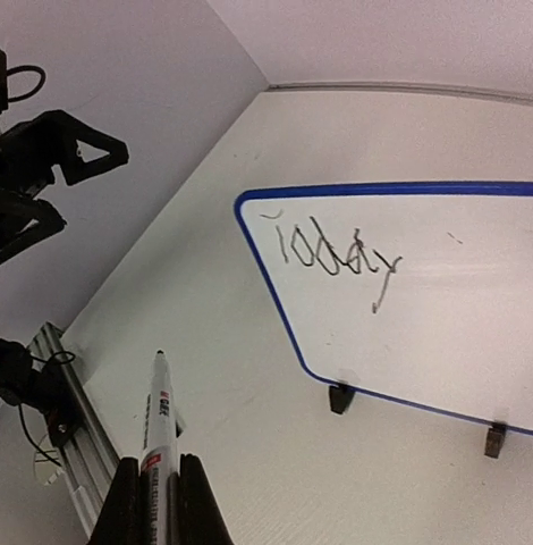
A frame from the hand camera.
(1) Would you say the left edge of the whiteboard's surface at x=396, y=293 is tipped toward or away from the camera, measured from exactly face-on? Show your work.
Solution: Normal (right, down, forward): [-0.48, 0.66, -0.57]
Result: Away from the camera
